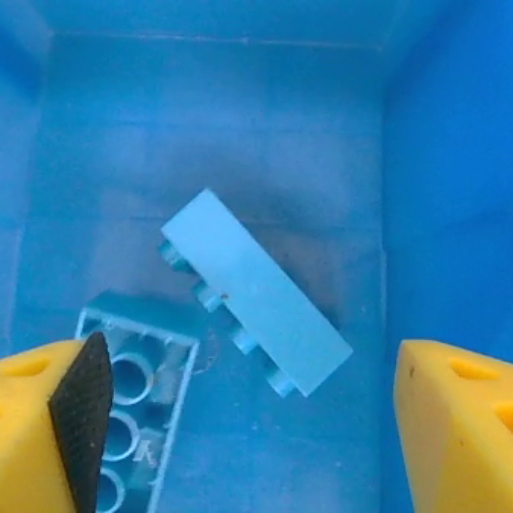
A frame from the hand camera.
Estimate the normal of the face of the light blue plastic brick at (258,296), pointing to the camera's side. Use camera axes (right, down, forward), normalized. (0.01, -0.06, -1.00)
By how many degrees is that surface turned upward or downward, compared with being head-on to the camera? 0°
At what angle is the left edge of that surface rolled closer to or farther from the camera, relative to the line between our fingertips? 0°
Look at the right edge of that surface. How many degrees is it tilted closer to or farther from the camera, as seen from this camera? 1° farther
